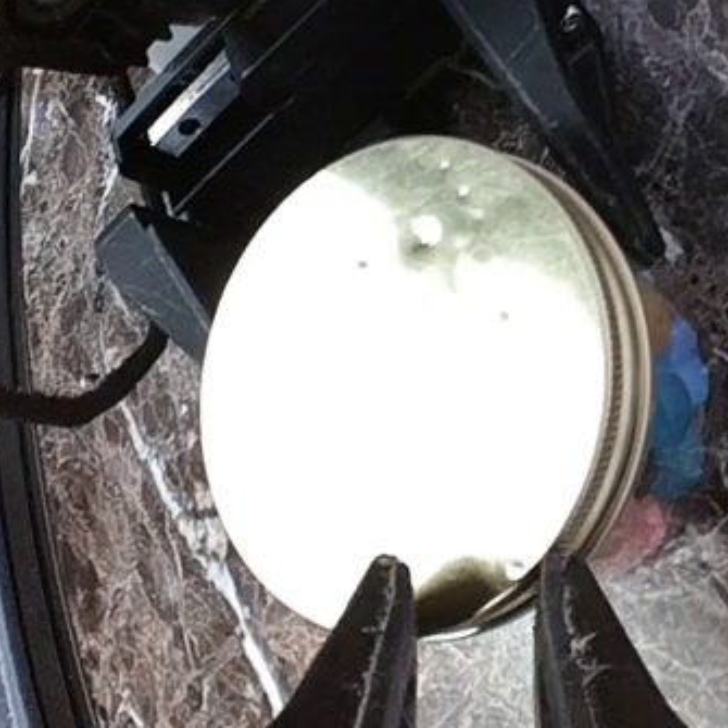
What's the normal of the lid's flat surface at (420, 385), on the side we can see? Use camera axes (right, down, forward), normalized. [-0.61, -0.16, -0.78]
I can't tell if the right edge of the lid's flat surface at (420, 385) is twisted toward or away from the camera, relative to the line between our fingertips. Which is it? Toward the camera.
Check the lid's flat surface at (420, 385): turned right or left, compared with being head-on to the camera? Left.
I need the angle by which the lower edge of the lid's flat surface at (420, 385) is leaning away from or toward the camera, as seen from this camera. 9° toward the camera.
